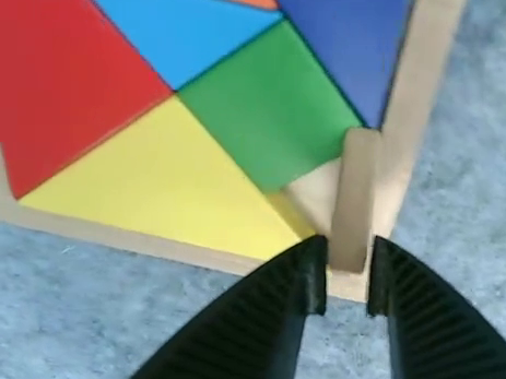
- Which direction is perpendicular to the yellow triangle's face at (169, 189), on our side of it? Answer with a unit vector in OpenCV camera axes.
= [-0.27, 0.59, -0.76]
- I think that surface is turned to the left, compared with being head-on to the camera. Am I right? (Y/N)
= Y
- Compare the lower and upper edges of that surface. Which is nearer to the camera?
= upper
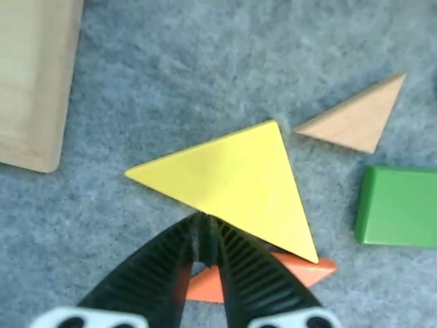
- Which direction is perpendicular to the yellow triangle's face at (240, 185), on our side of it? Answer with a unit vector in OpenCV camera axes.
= [-0.03, 0.23, -0.97]
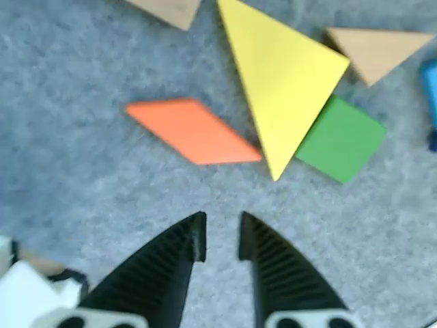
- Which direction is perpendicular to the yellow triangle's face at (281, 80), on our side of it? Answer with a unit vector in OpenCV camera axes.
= [-0.06, 0.39, -0.92]
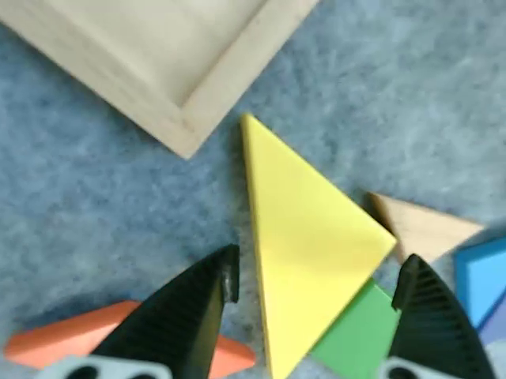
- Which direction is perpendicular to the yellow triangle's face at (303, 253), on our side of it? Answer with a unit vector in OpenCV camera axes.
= [0.25, 0.26, -0.93]
